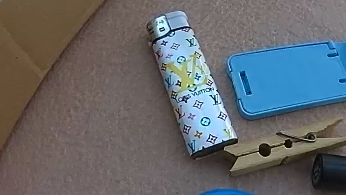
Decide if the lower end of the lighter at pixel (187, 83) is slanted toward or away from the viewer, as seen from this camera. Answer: Toward the viewer
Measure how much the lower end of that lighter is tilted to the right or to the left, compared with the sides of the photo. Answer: 21 deg to the right
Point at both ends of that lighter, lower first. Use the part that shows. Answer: (214, 151) and (161, 15)
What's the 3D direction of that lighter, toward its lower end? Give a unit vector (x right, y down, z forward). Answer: (0.30, 0.83, -0.47)
